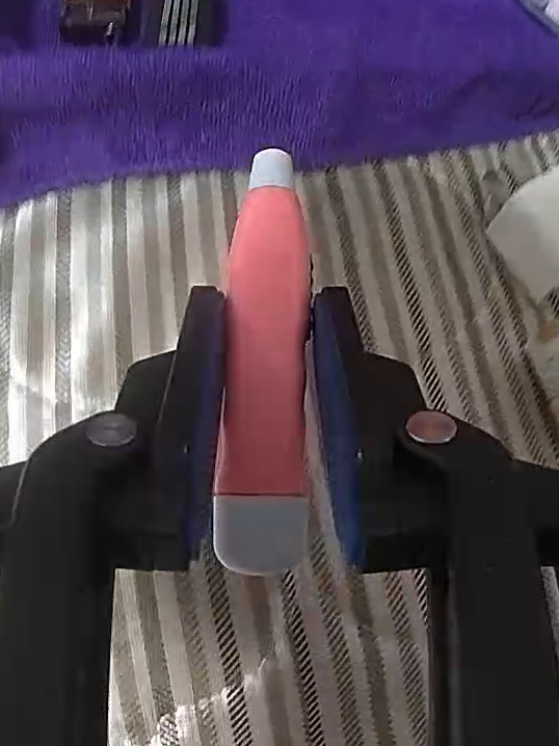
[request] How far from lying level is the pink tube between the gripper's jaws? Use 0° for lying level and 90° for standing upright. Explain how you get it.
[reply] Ends: upper (273,148); lower (259,576)
Axis, lower to upper (right, down, forward): [0.02, -0.98, 0.21]
Up: [0.16, -0.29, -0.94]
Result: 5 degrees
